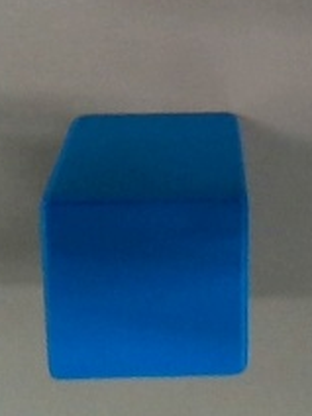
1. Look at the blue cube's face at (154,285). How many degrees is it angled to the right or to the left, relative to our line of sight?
left by 2°
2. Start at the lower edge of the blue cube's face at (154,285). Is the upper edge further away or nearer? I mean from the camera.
nearer
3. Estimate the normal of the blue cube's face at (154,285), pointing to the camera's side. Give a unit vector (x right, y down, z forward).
x=-0.02, y=0.49, z=-0.87
